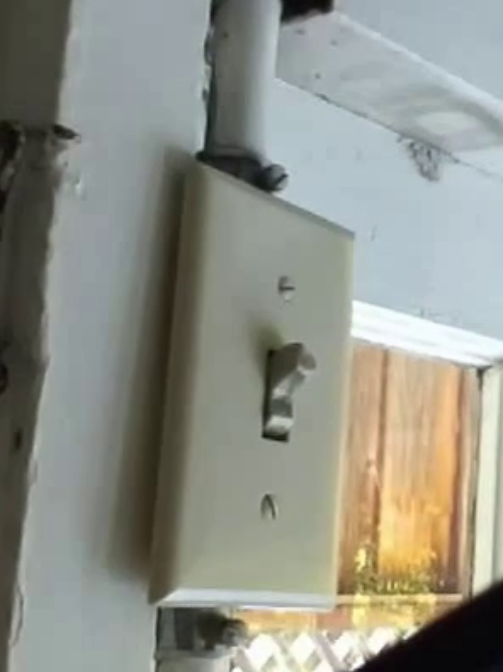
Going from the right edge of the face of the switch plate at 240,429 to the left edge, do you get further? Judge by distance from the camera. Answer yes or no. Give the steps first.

Normal (right, down, forward): x=0.71, y=-0.06, z=-0.70
Result: No

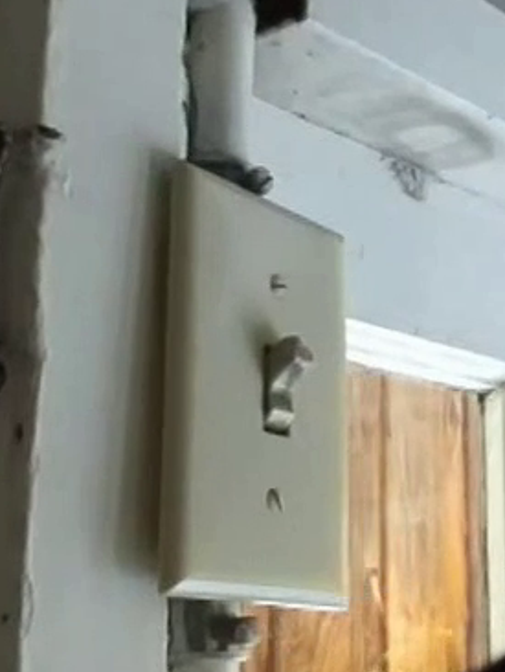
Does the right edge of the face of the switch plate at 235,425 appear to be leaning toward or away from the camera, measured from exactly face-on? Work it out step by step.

Normal (right, down, forward): x=0.74, y=-0.18, z=-0.65
Result: Away from the camera

